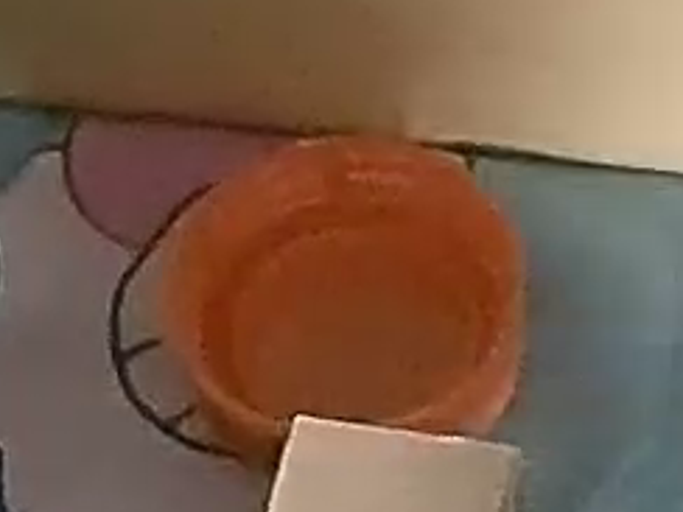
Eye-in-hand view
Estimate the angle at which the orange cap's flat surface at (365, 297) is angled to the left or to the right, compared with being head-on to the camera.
15° to the left
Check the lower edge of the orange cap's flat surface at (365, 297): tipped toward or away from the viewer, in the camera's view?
toward the viewer
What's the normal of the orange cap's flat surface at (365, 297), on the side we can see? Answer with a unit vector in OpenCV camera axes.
x=-0.24, y=-0.46, z=-0.85
